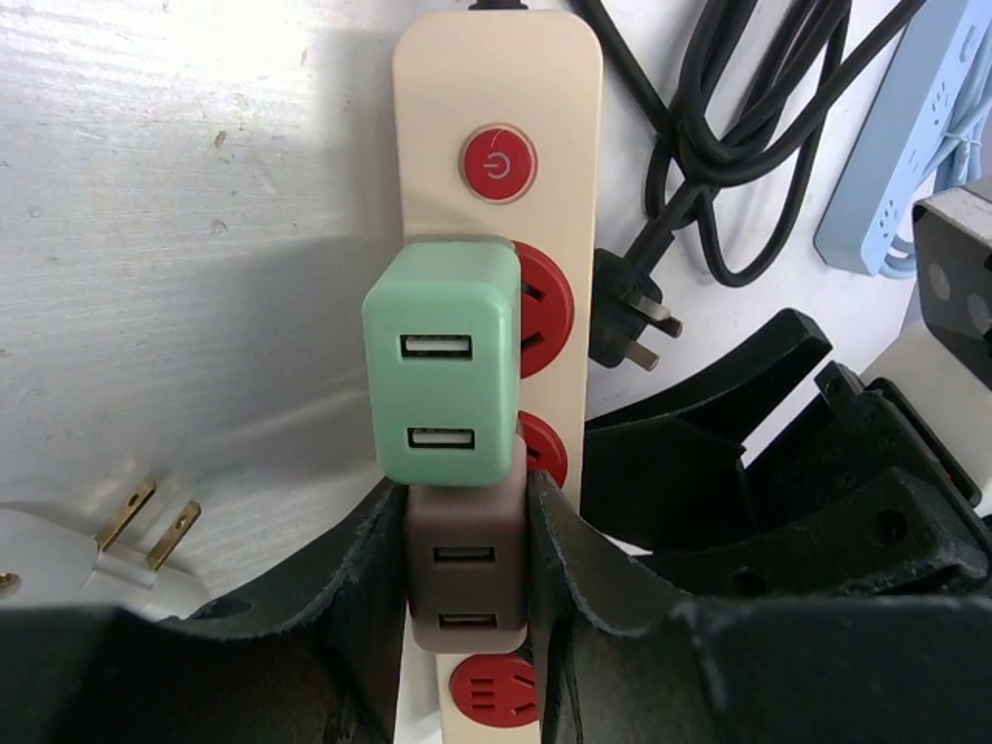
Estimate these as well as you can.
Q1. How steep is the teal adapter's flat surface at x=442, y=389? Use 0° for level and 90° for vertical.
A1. 38°

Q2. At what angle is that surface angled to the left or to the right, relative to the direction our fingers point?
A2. right by 2°

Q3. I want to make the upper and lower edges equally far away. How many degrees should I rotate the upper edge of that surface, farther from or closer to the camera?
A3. turn it farther from the camera by 26°

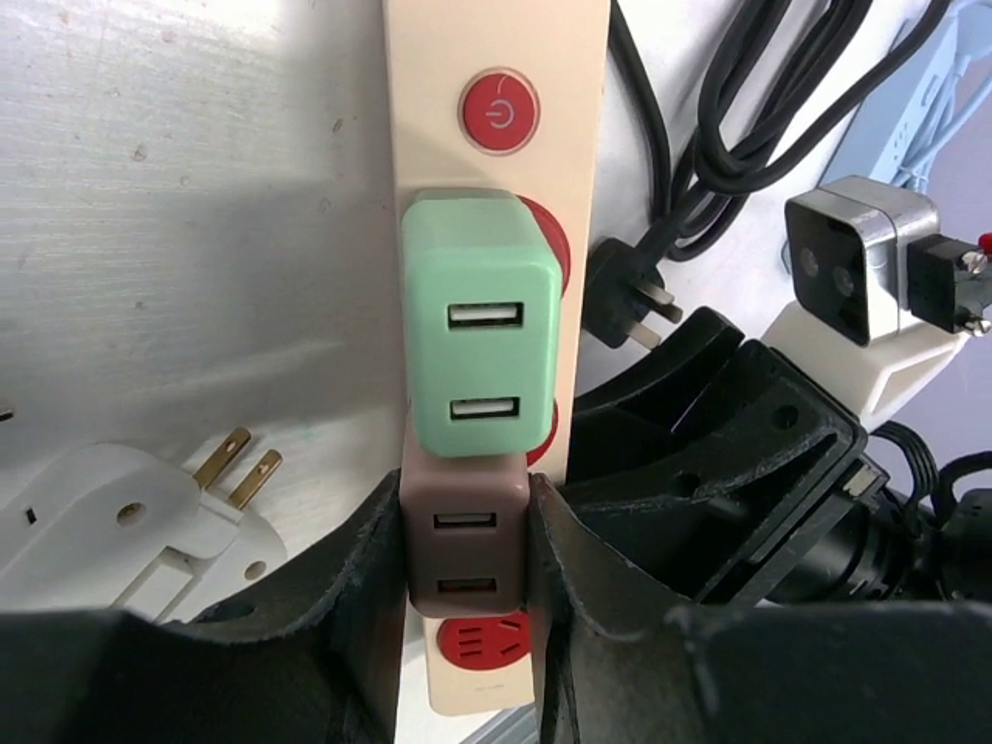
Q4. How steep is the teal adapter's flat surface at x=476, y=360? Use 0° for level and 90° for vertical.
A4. 39°

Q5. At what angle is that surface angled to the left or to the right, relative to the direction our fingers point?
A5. right by 5°

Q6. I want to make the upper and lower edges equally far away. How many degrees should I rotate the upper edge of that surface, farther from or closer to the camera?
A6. turn it farther from the camera by 30°

